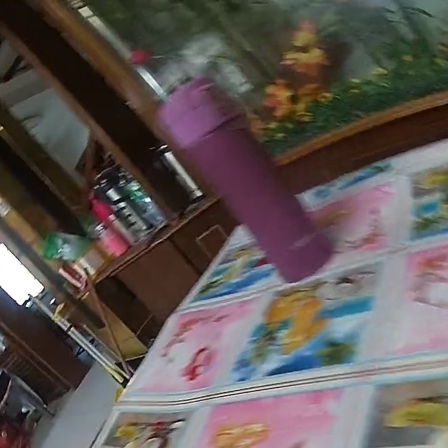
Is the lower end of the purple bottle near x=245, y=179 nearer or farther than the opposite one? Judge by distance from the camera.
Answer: Farther.
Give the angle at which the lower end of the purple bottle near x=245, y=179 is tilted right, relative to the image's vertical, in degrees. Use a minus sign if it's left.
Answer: 37
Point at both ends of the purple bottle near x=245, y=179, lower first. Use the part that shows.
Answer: x=312, y=273 and x=173, y=90
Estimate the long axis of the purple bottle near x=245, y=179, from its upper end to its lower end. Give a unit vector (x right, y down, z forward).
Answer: (0.60, 0.77, 0.22)
